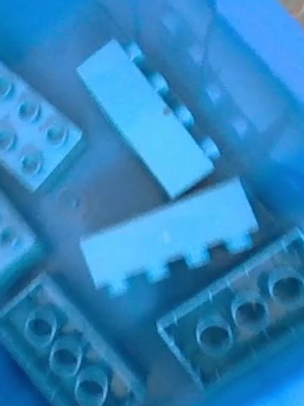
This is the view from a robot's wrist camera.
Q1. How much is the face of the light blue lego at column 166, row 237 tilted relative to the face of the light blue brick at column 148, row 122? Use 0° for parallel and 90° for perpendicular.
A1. 3 degrees

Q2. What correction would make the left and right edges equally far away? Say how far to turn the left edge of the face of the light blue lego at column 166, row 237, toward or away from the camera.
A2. 0 degrees

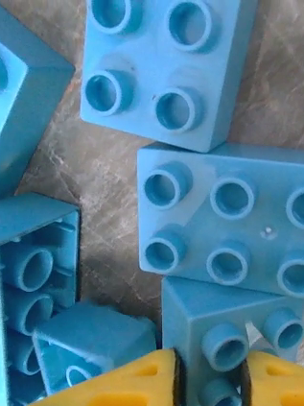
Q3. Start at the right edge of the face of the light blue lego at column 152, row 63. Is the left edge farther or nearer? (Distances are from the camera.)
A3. farther

